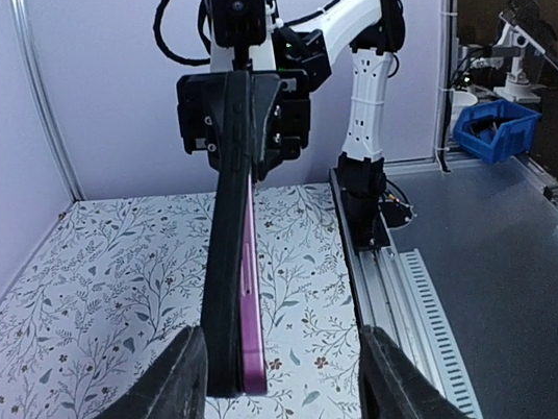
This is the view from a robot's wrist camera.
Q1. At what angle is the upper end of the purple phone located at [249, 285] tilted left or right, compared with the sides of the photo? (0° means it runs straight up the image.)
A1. Left by 2°.

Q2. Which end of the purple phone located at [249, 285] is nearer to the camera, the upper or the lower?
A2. Lower.

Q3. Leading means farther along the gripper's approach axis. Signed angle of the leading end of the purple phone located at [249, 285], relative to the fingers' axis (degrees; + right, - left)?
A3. -4

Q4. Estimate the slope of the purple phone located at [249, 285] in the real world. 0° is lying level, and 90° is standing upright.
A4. 28°.

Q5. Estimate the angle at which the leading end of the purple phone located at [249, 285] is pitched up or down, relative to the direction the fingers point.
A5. Up by 31°.

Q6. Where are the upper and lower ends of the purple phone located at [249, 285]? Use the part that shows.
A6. [247, 175] and [254, 394]

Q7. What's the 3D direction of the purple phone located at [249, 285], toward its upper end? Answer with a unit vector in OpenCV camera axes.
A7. [-0.06, -0.89, 0.45]

